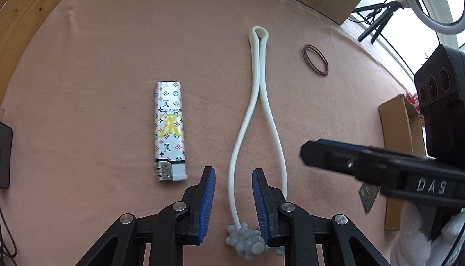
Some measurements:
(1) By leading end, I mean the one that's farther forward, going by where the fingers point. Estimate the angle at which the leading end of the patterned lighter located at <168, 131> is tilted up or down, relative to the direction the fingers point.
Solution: up by 58°
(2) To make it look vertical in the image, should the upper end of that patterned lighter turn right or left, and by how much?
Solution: turn it right by 2°
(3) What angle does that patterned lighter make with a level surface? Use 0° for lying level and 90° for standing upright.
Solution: 1°
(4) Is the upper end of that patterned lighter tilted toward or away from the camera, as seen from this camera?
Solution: away from the camera
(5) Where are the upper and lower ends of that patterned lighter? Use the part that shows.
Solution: <169, 81> and <171, 181>
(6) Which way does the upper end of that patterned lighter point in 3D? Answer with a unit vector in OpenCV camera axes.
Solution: (-0.12, -0.97, 0.23)
